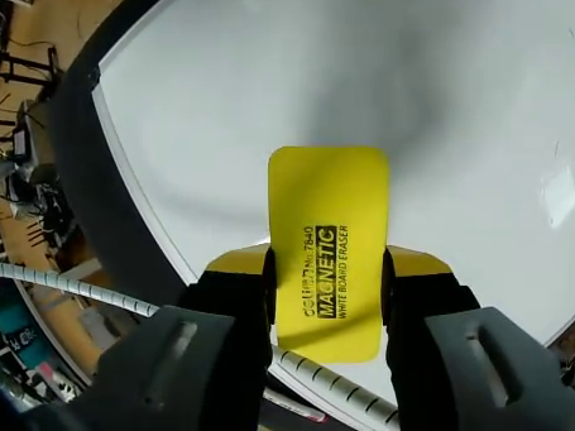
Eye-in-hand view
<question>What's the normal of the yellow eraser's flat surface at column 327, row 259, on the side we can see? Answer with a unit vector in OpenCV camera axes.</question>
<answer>(-0.20, 0.16, -0.97)</answer>
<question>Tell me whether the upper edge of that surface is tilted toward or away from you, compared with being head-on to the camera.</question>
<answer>toward</answer>
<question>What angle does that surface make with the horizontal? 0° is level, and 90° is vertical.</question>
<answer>8 degrees</answer>
